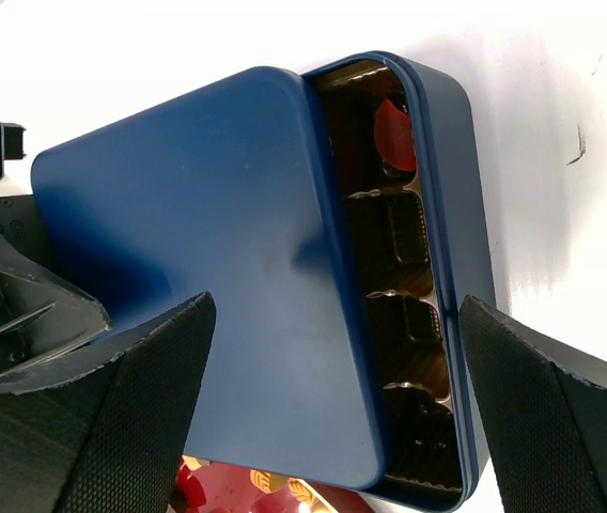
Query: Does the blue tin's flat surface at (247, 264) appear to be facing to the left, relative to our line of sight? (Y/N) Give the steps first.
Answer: Normal (right, down, forward): [-0.52, 0.26, -0.81]
Result: Y
